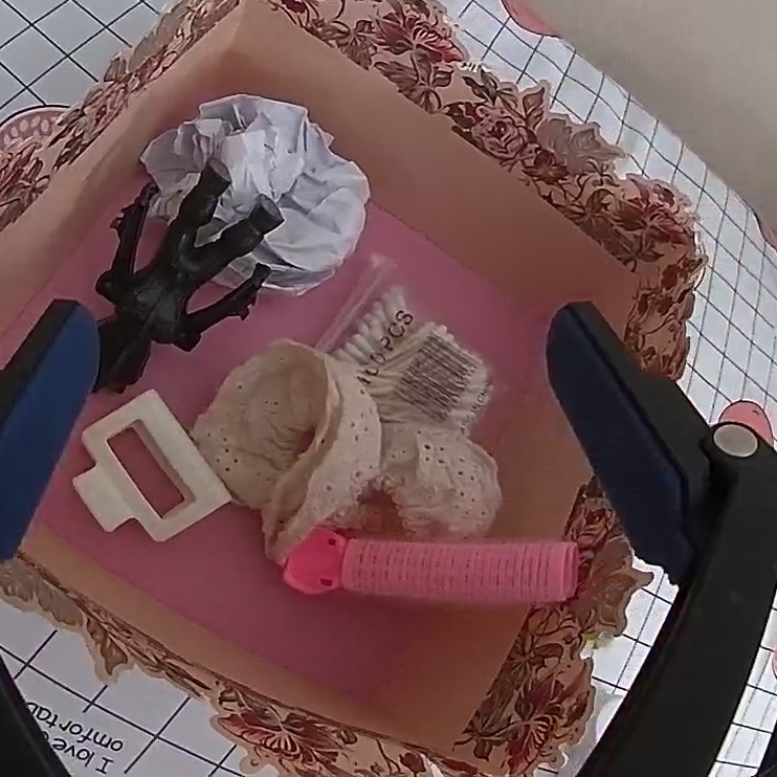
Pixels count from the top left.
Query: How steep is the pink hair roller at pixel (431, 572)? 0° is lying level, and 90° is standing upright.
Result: 54 degrees
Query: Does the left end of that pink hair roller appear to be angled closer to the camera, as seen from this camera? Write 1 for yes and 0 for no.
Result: 0
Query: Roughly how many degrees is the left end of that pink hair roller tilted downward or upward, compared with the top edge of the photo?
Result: up by 4 degrees
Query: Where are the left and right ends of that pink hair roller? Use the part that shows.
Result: (285, 555) and (577, 574)
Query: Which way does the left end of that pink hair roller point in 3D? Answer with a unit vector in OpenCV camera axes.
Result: [-0.87, 0.05, 0.49]
